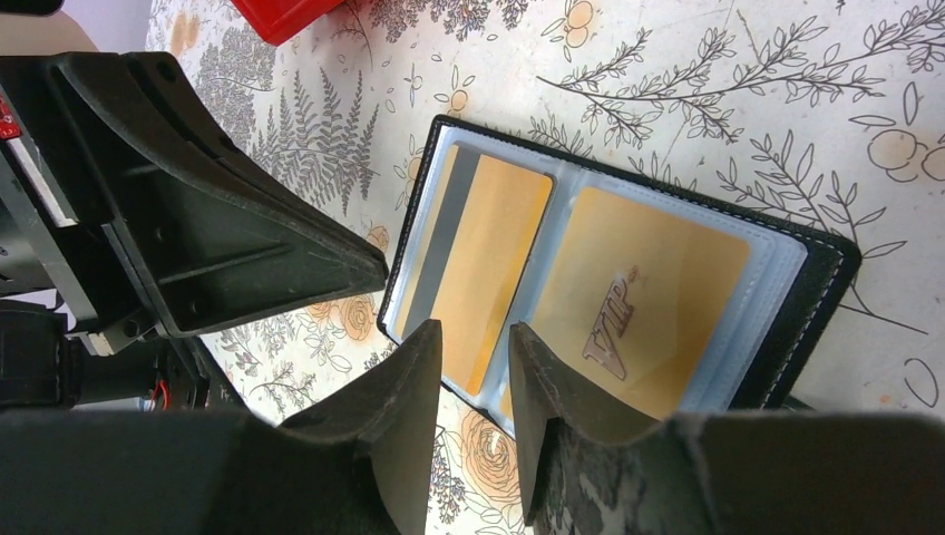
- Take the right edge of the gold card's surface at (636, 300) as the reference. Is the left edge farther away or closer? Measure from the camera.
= Farther away
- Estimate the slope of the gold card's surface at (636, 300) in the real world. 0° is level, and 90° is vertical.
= 1 degree
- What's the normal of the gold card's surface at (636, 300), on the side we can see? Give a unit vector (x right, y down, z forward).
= [-0.66, -0.06, -0.75]
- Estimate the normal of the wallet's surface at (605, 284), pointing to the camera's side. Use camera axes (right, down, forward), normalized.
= [-0.65, -0.05, -0.76]
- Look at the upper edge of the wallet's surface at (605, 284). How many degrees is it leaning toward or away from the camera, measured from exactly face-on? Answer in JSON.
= {"direction": "away", "degrees": 2}
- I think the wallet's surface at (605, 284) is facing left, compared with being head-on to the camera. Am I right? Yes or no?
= Yes
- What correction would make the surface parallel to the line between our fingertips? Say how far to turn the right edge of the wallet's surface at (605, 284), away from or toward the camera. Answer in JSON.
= {"turn": "away", "degrees": 39}
